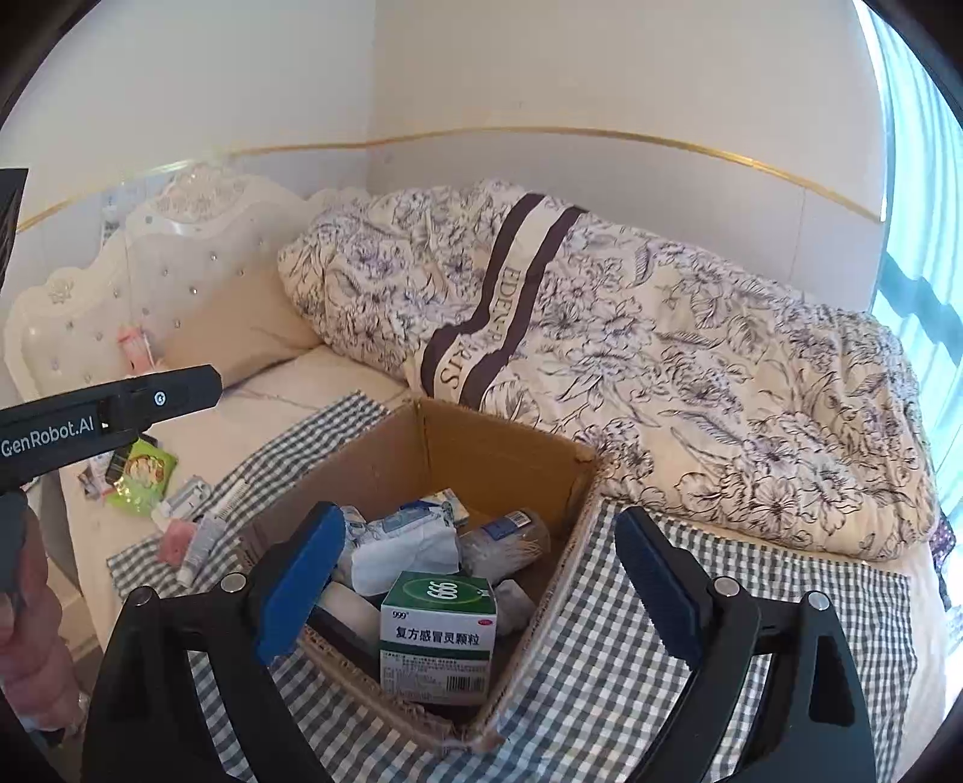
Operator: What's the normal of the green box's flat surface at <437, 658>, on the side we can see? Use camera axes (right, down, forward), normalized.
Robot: [0.05, -0.22, -0.97]
